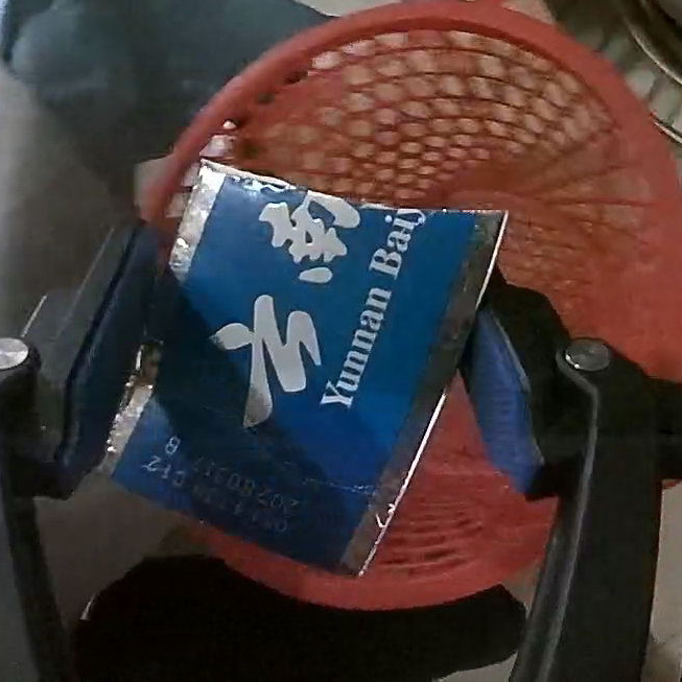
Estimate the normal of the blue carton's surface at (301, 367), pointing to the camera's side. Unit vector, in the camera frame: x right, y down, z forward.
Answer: [-0.21, 0.02, -0.98]
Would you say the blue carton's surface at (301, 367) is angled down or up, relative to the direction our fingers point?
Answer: Up.
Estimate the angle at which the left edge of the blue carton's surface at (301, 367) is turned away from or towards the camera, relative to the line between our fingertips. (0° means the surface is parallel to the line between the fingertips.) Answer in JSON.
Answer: {"direction": "away", "degrees": 17}
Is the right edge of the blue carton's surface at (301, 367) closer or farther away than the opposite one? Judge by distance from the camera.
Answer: Closer.
